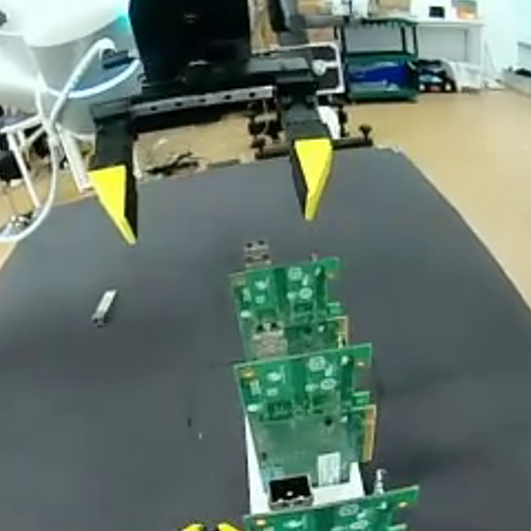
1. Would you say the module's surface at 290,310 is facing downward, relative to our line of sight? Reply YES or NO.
YES
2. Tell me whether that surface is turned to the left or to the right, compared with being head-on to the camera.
right
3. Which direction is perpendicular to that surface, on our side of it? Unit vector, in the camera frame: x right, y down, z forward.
[0.10, 0.51, -0.86]
